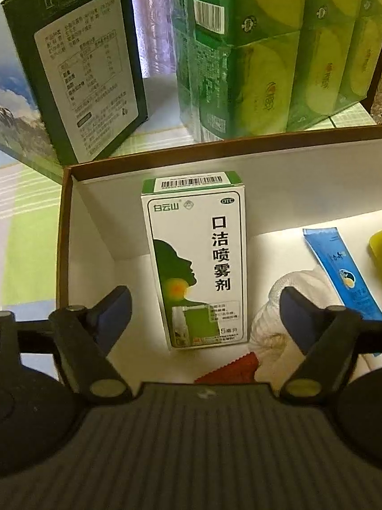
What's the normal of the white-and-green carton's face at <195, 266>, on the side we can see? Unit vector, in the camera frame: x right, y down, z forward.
(0.05, 0.48, -0.87)
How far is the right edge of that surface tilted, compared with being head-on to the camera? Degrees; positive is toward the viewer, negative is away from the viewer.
-4
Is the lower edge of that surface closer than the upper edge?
Nope.
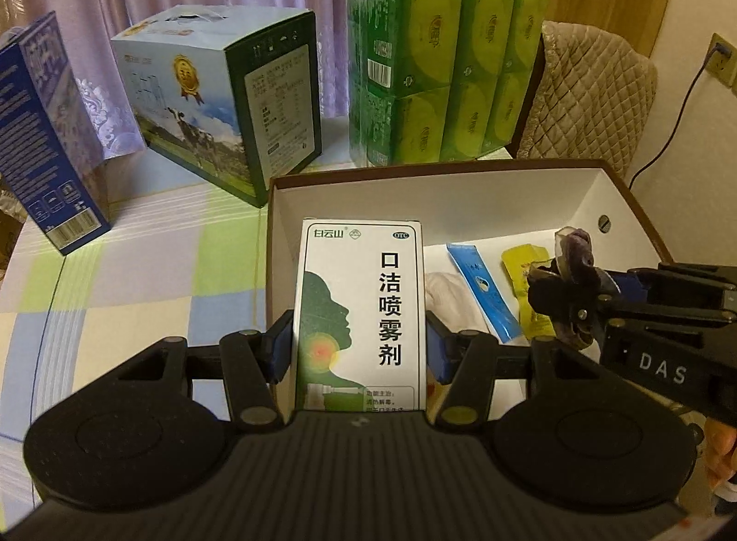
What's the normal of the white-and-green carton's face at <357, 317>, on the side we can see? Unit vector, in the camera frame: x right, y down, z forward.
(0.02, -0.34, -0.94)
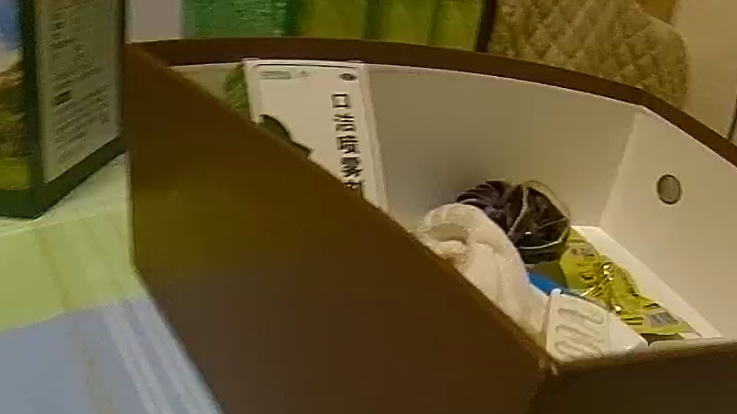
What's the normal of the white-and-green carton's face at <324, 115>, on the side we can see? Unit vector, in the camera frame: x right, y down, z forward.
(0.47, -0.13, -0.87)
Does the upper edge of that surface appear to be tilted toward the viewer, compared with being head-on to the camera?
Nope.
